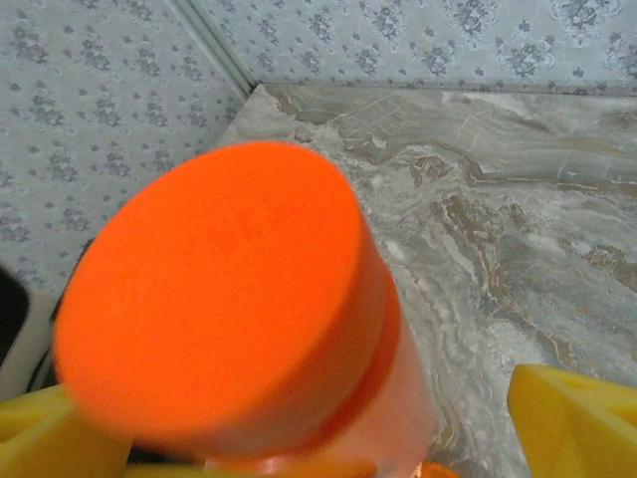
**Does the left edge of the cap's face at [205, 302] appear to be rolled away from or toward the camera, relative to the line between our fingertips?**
away

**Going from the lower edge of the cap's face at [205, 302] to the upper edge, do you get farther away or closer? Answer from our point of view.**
farther away

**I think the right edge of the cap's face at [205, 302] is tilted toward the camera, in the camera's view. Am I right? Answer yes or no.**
yes

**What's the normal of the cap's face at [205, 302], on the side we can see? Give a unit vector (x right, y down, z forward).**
(-0.26, -0.55, -0.79)

